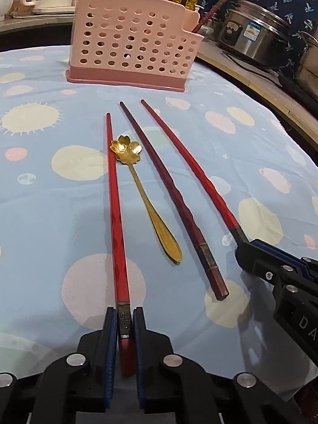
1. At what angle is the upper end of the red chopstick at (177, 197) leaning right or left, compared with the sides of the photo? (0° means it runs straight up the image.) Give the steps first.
Ends: upper (120, 101); lower (224, 299)
Result: 28 degrees left
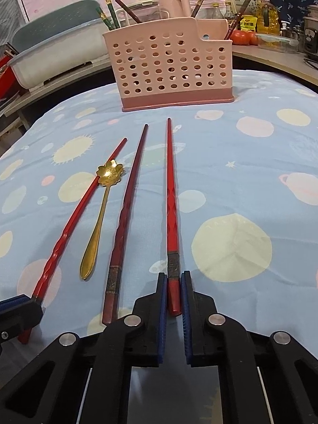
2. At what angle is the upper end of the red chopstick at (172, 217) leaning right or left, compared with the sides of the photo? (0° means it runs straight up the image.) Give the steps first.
Ends: upper (169, 118); lower (175, 316)
Result: 2 degrees left
